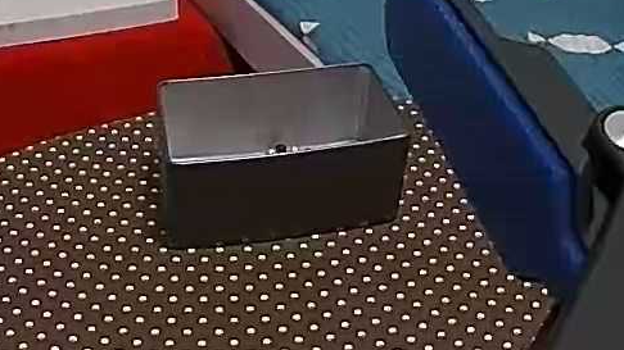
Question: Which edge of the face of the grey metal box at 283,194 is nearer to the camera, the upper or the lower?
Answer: Upper

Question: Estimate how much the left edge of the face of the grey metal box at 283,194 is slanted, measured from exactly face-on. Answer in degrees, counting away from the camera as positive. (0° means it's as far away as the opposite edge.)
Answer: -16

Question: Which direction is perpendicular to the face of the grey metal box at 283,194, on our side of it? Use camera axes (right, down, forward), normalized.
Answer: [0.24, 0.61, -0.75]

